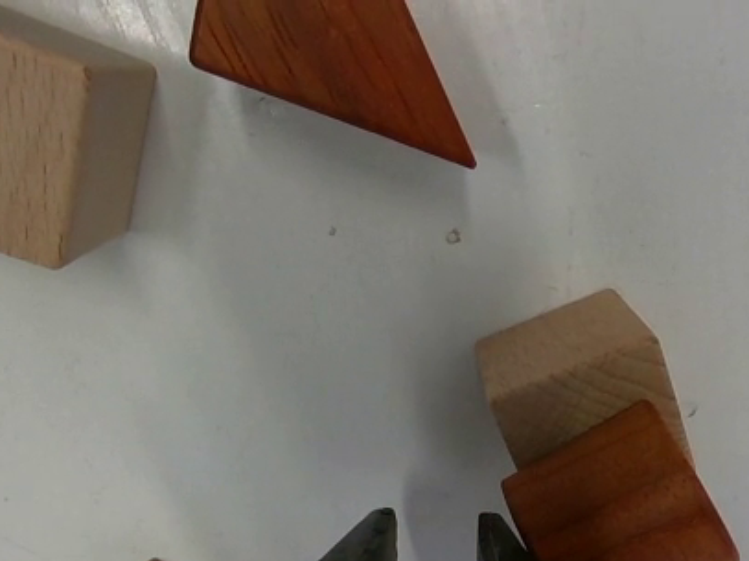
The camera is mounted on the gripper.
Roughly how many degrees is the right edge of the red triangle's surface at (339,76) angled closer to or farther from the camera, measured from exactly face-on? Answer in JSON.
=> {"direction": "closer", "degrees": 4}
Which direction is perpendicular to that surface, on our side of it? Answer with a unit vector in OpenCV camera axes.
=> [-0.03, 0.27, -0.96]
